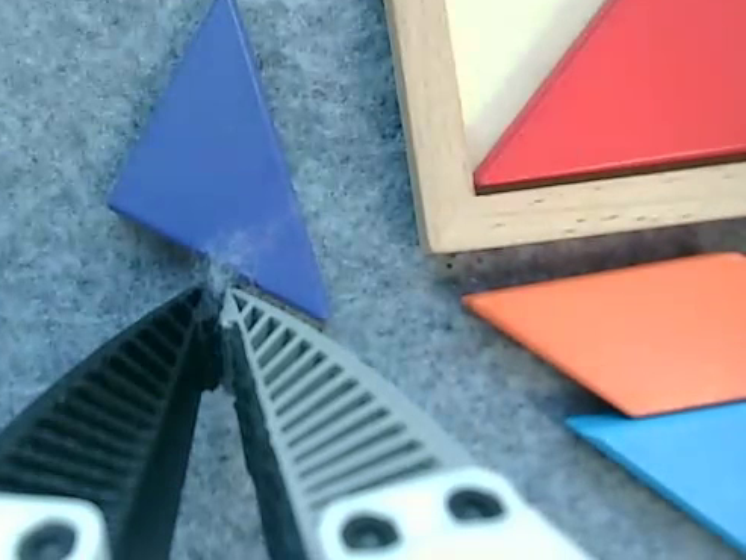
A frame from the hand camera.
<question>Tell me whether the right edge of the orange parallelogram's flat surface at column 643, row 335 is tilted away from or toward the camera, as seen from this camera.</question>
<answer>Away from the camera</answer>
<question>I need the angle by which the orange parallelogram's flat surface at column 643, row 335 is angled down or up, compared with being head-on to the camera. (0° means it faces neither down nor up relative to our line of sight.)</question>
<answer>Down by 6 degrees</answer>
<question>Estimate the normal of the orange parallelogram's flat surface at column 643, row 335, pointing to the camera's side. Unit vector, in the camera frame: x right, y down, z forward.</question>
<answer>x=0.08, y=0.04, z=-1.00</answer>
